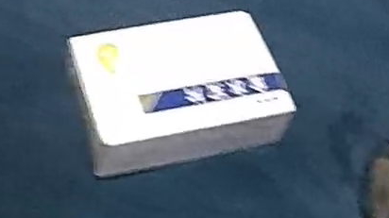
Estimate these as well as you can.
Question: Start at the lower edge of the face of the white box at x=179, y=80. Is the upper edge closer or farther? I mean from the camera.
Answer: Farther

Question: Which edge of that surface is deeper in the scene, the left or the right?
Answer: Right

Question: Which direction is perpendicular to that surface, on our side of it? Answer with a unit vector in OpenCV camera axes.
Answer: x=0.24, y=-0.51, z=-0.83

